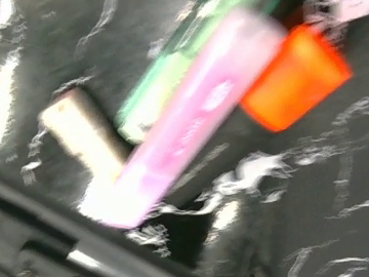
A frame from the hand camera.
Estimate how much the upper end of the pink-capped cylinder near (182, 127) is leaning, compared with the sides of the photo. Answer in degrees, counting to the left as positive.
-35
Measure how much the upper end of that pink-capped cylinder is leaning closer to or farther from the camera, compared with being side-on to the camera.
34 deg closer
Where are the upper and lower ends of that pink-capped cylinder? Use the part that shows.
(263, 10) and (112, 229)
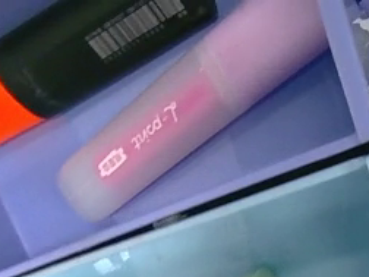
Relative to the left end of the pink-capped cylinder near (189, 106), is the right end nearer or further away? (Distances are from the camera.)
Nearer
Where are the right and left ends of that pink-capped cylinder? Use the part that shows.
(317, 1) and (71, 204)
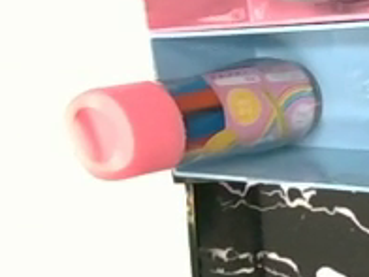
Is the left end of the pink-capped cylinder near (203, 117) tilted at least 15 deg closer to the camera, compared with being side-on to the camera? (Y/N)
Y
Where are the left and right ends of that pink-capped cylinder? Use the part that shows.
(72, 140) and (320, 96)
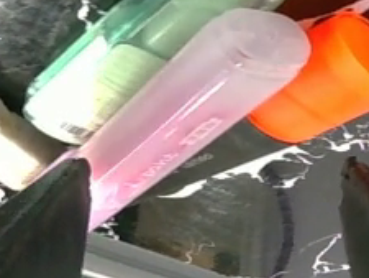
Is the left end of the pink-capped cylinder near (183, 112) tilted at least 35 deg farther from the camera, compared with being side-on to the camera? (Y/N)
Y
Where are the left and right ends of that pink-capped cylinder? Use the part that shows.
(71, 208) and (292, 18)
